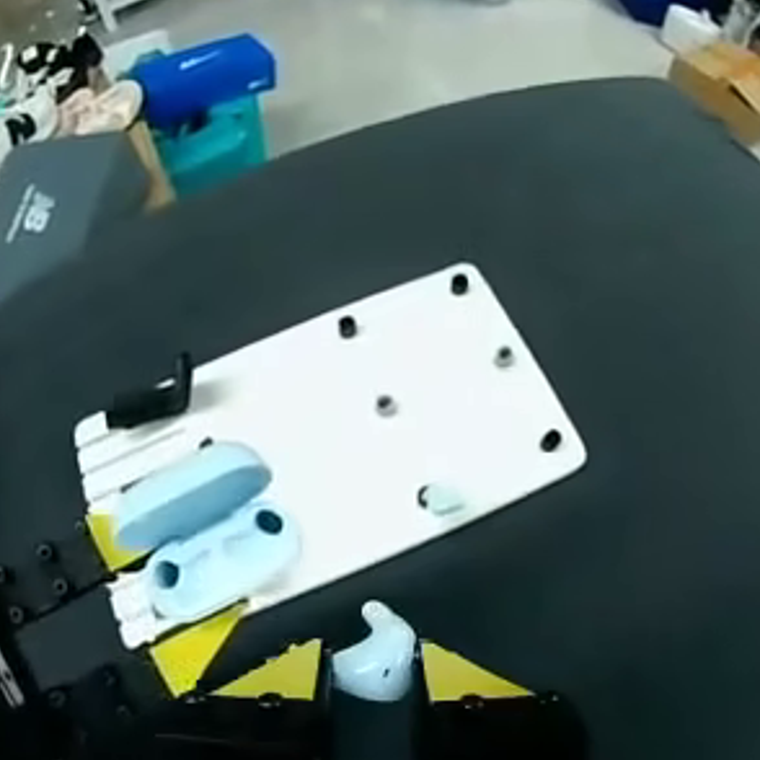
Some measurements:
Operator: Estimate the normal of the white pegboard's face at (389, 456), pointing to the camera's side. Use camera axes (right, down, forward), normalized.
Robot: [-0.05, -0.44, -0.90]
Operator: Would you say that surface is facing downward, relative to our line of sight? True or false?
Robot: False.
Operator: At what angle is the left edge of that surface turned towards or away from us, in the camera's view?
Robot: Away by 2 degrees.
